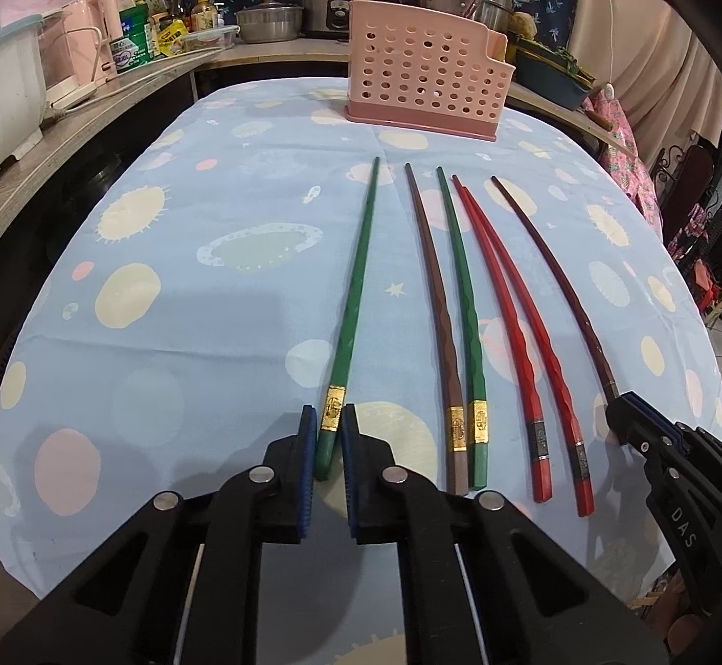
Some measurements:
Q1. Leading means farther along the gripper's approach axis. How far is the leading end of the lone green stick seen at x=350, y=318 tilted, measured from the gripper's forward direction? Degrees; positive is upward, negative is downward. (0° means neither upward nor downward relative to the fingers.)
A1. 44

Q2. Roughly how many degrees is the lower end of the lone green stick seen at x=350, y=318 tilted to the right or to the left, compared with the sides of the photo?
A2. 10° to the left.

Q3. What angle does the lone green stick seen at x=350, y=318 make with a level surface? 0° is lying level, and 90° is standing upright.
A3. 0°.

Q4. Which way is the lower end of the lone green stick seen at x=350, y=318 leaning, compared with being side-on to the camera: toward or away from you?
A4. Toward me.

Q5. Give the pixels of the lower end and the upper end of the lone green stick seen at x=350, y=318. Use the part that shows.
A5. x=319, y=479 and x=377, y=157

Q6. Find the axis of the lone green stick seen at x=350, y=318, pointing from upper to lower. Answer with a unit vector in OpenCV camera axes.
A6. x=-0.13, y=0.85, z=-0.52

